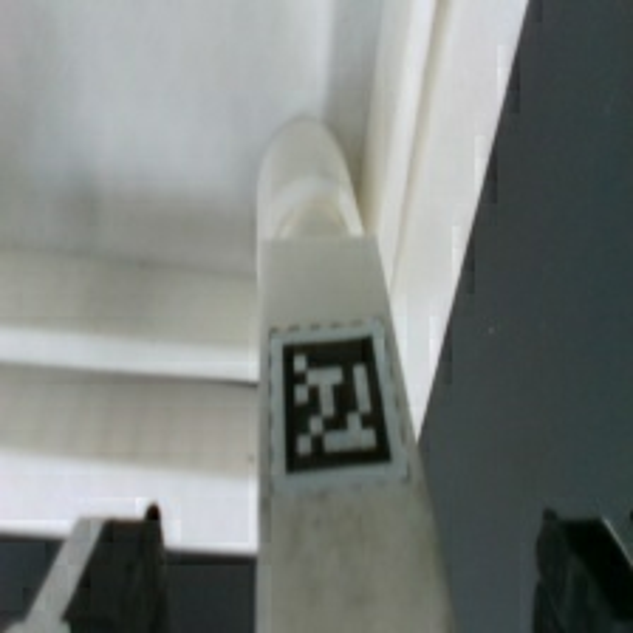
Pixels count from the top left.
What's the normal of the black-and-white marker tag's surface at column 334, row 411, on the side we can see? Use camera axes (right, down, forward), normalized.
[0.01, -0.75, -0.66]

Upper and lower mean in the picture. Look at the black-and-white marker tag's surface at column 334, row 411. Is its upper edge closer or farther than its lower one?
farther

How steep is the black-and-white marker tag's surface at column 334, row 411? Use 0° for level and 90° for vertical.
82 degrees

